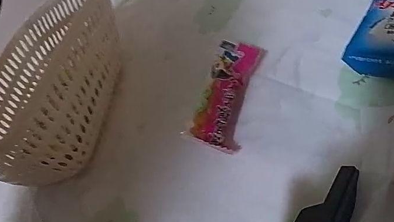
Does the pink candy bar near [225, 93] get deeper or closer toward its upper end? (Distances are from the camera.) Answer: deeper
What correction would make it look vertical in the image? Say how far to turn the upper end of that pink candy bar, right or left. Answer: turn it left by 18 deg
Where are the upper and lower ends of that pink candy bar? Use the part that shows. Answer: [244, 41] and [209, 145]
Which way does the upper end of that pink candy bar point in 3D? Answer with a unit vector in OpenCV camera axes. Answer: (0.32, -0.82, 0.48)
